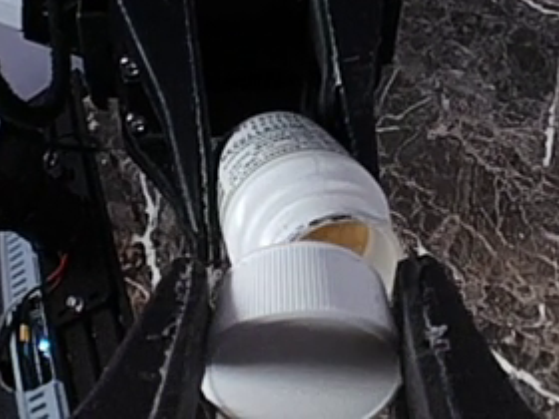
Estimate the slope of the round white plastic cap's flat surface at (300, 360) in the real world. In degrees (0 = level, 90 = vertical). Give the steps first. Normal (right, down, forward): [-0.01, 0.59, -0.80]
Up: [-0.44, -0.44, -0.78]
Result: 68 degrees
